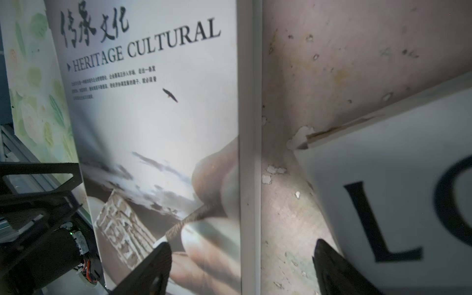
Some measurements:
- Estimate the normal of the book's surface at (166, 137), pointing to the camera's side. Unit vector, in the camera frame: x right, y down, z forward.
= [-0.43, 0.18, -0.88]
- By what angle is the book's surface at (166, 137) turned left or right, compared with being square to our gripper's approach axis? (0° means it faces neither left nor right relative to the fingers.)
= 25° left
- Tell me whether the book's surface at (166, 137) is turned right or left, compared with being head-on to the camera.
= Left
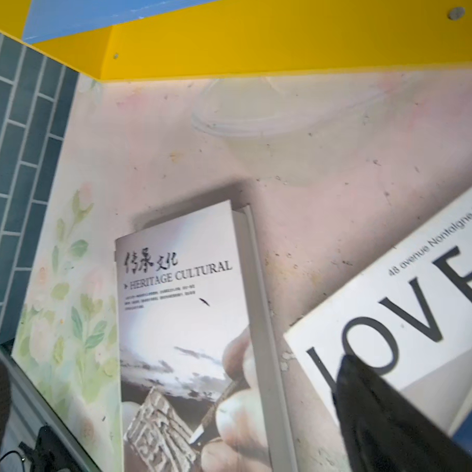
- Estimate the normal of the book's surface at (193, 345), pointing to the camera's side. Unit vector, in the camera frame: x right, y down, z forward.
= [-0.53, -0.08, -0.84]
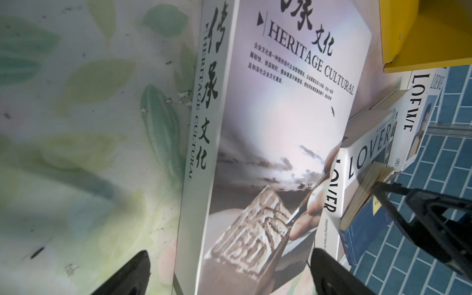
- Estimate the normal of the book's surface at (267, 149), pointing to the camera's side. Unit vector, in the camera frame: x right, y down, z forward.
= [0.60, 0.20, -0.77]
